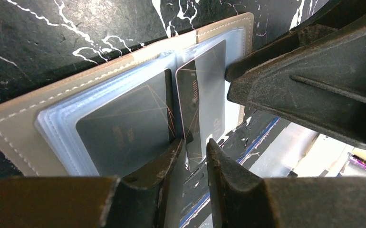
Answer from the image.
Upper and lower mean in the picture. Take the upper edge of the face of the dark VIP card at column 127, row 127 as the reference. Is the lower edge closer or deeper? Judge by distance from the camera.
Deeper

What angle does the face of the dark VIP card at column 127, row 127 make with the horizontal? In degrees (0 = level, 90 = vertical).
6 deg

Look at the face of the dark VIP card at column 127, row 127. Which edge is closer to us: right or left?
The left edge

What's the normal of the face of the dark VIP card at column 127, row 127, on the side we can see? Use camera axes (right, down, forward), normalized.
(0.69, 0.35, -0.63)

